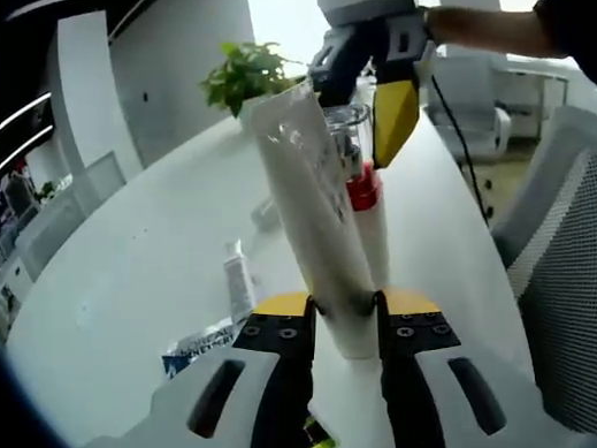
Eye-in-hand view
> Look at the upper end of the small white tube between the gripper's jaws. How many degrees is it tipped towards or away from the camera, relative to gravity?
1 deg away from the camera
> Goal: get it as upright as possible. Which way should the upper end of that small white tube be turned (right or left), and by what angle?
Turn it 1 deg right
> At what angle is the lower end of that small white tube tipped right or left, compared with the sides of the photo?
17 deg right
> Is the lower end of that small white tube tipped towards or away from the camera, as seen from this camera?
Away from the camera
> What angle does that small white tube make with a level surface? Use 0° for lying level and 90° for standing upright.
89 deg
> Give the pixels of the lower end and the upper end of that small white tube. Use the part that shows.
<365, 359> and <282, 88>
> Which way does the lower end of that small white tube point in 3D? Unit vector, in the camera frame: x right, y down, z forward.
(0.28, 0.78, 0.56)
